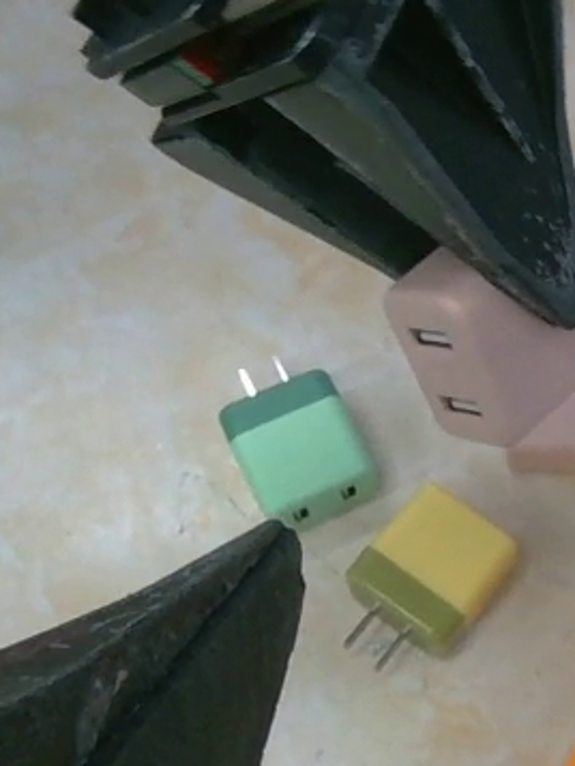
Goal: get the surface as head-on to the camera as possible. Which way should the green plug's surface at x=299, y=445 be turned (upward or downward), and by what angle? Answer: Turn it 21° down
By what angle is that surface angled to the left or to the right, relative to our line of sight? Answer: 9° left
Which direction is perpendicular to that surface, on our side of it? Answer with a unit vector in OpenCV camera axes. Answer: (-0.15, -0.42, -0.89)
